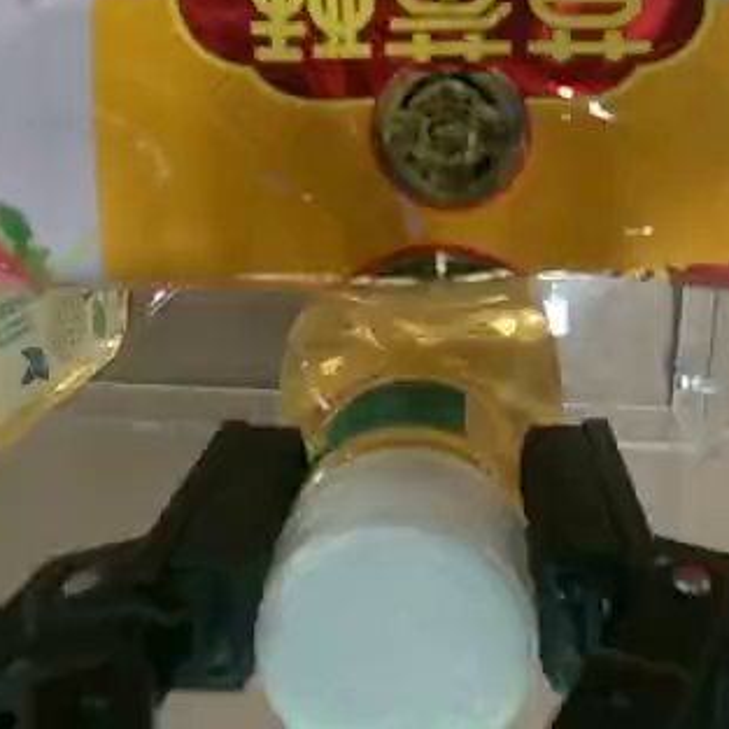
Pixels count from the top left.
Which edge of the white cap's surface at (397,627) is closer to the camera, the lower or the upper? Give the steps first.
Normal (right, down, forward): (-0.07, 0.32, -0.95)
Result: The upper edge

